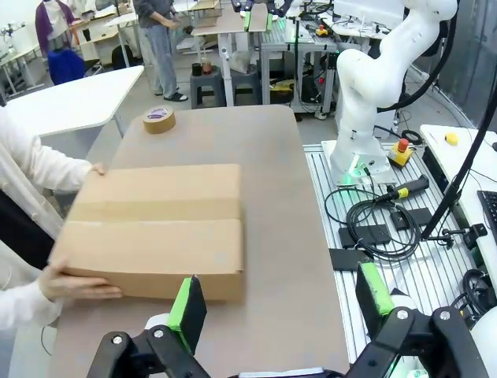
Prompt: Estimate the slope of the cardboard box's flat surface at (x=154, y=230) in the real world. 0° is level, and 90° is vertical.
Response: 0 degrees.

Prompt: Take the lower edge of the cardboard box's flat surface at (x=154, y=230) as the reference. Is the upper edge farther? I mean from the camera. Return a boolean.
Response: True

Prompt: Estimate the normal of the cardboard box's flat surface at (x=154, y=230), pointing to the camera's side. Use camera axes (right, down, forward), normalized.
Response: (-0.04, -0.69, -0.72)

